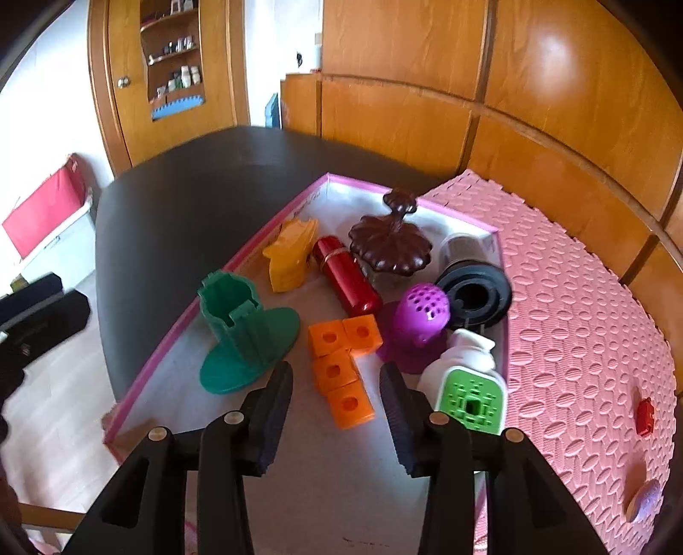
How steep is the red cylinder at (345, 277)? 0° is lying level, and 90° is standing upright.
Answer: 4 degrees
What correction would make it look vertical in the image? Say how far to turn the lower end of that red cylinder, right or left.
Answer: Turn it left by 34 degrees
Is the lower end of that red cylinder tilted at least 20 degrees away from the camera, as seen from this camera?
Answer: Nope
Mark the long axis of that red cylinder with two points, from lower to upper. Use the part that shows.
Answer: (371, 316) and (319, 238)
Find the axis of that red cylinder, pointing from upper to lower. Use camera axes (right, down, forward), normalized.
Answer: [0.47, 0.72, -0.52]
